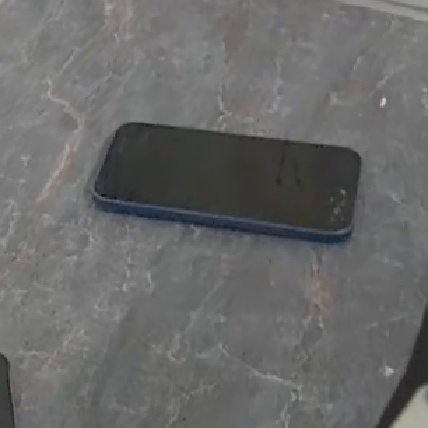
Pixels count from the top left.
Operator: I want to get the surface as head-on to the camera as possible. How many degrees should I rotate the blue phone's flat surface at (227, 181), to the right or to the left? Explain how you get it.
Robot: Normal (right, down, forward): [0.01, -0.74, -0.67]
Result: turn it 1 degree to the left
